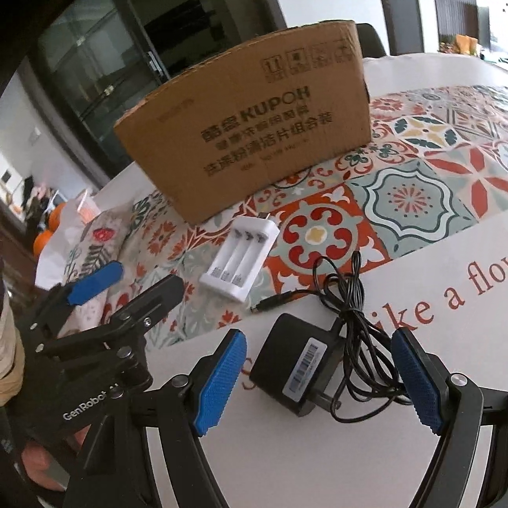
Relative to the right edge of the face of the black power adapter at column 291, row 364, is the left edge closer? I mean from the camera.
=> No.
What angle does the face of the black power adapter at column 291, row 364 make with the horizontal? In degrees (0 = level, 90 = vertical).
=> 9 degrees.
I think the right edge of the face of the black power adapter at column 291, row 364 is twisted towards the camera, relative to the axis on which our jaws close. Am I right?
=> Yes.
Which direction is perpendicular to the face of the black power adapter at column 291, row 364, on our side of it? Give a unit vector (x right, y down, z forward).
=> x=-0.56, y=-0.44, z=-0.70
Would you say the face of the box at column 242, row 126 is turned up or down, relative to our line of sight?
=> Down.
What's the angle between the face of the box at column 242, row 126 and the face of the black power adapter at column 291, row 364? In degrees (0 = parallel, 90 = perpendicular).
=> 90 degrees.
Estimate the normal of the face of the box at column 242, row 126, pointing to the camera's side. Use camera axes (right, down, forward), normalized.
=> x=0.24, y=0.73, z=-0.64
